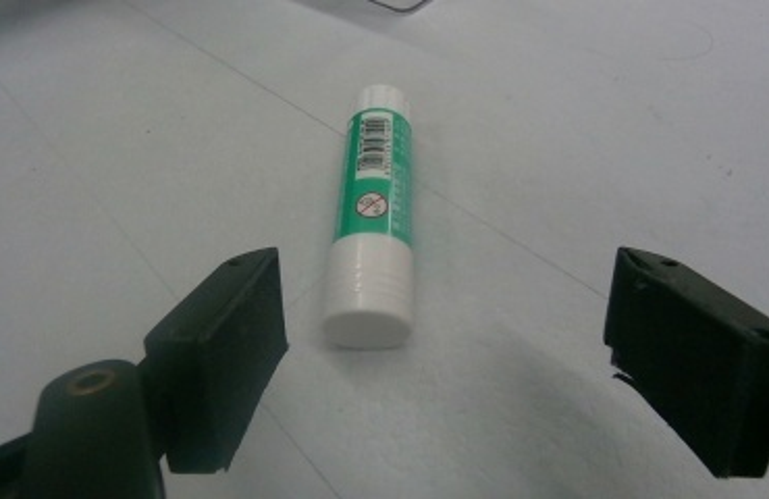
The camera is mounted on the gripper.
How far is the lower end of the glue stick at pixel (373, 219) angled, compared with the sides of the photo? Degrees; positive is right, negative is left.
-3
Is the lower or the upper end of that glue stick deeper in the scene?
upper
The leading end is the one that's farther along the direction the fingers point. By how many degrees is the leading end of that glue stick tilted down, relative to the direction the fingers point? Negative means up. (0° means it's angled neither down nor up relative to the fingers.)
-39
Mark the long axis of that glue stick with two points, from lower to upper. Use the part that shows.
(366, 348) and (381, 85)
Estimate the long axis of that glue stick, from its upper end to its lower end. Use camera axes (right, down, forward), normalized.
[-0.03, 0.84, -0.54]
